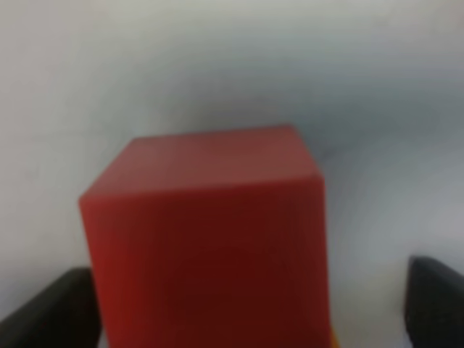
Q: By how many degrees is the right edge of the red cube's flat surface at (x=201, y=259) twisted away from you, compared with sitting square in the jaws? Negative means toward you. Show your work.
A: Normal (right, down, forward): x=0.05, y=0.32, z=-0.95
Line between the fingertips: x=1.00, y=-0.01, z=0.00
Result: 2
